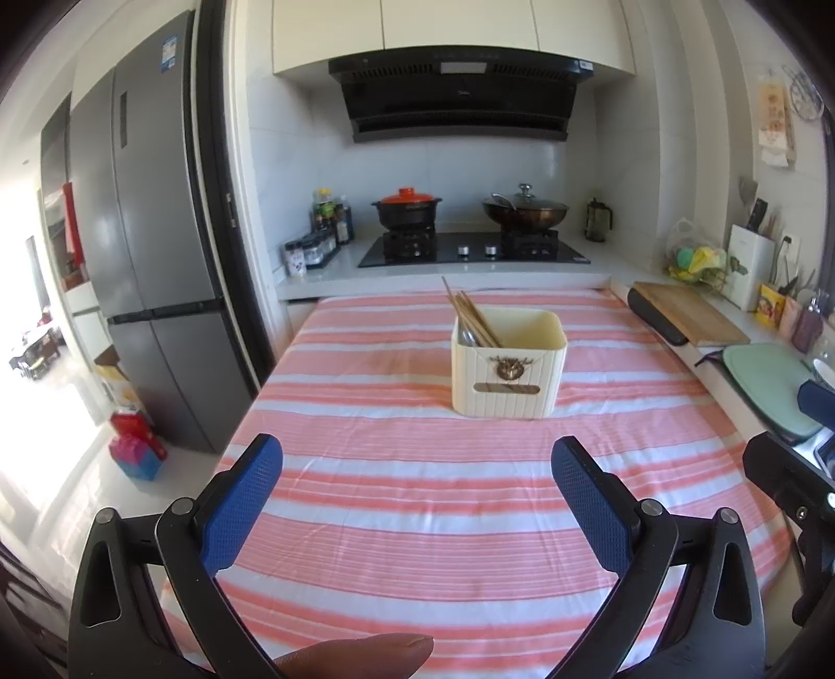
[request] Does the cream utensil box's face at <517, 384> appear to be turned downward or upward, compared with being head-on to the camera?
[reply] down
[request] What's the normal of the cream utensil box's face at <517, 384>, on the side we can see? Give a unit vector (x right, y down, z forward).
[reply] [-0.19, 0.51, -0.84]
